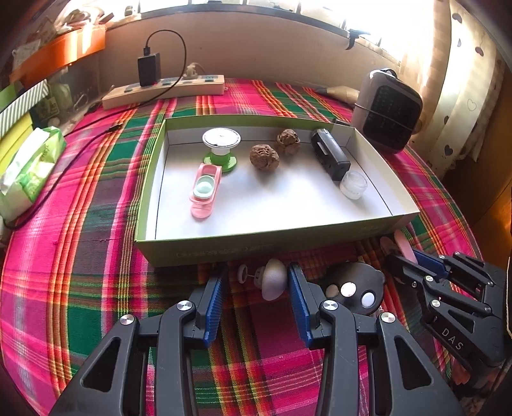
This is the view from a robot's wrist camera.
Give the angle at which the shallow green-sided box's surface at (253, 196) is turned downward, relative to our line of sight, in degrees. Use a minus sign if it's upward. -41
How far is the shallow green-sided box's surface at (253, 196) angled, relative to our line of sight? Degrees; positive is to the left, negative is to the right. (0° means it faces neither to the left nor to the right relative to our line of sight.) -11
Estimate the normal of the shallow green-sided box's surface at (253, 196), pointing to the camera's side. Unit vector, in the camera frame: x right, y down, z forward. (0.15, -0.61, -0.78)
